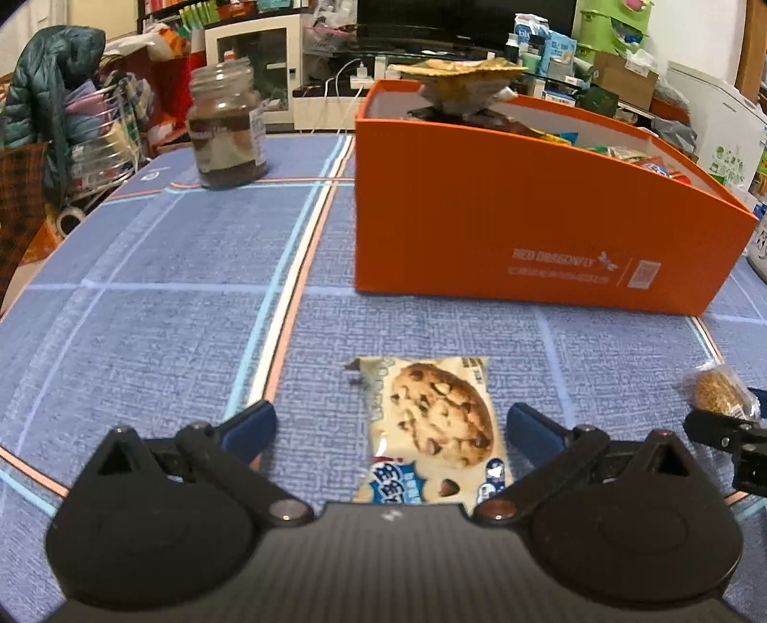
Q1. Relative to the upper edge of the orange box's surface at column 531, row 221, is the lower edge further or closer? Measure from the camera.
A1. Further

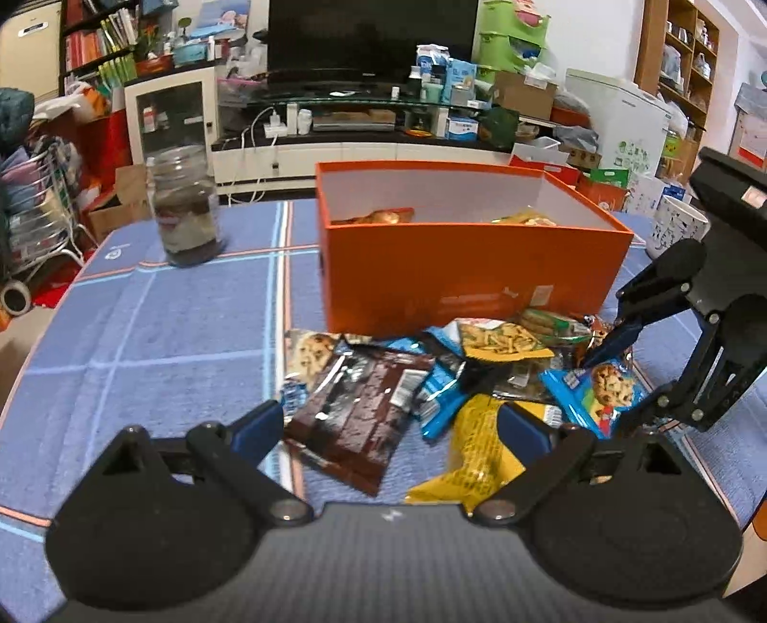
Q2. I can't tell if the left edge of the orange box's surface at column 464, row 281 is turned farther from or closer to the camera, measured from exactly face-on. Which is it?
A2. Closer to the camera

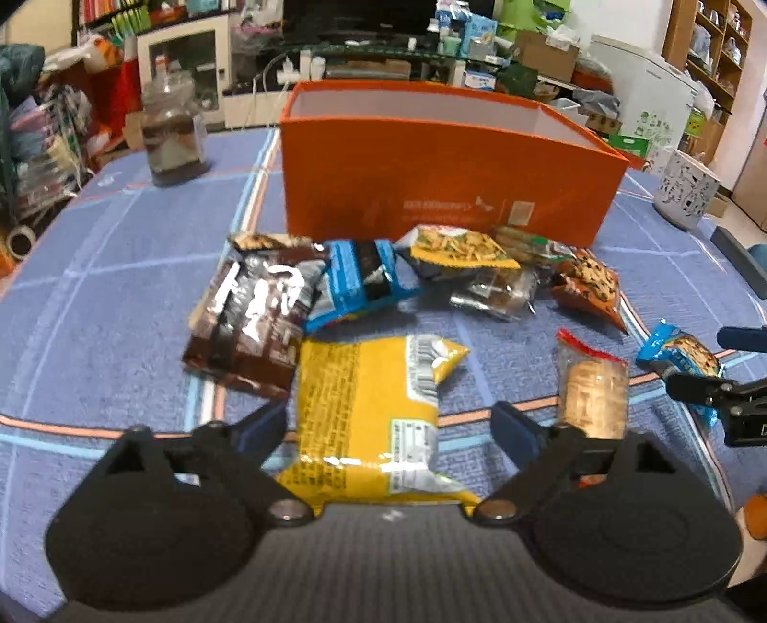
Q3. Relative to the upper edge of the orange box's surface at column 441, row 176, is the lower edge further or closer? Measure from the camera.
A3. Further

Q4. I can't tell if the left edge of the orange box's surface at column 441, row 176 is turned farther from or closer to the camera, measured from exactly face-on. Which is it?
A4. Closer to the camera

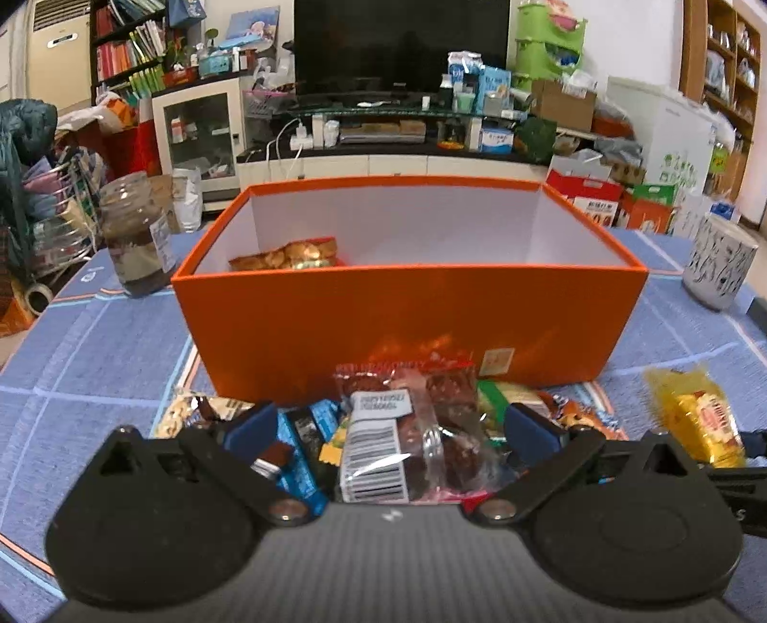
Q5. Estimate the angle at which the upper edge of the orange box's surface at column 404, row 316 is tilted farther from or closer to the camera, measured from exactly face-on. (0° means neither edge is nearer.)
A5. Closer to the camera by 38°

